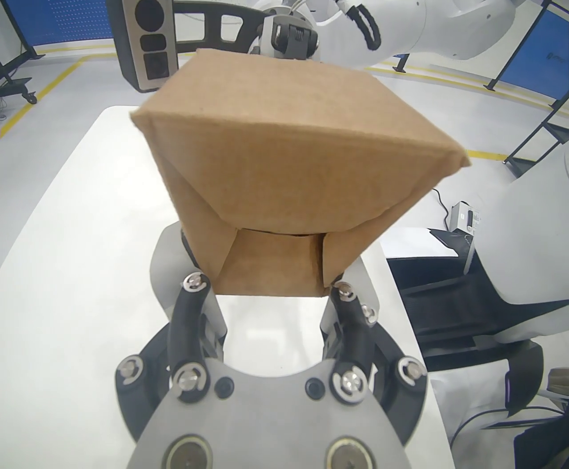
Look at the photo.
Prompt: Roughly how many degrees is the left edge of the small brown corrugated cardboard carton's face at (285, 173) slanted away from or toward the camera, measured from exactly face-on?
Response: 3° toward

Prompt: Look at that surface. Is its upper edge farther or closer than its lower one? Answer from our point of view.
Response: closer

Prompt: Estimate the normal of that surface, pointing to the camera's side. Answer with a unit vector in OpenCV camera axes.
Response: x=0.04, y=0.79, z=-0.61

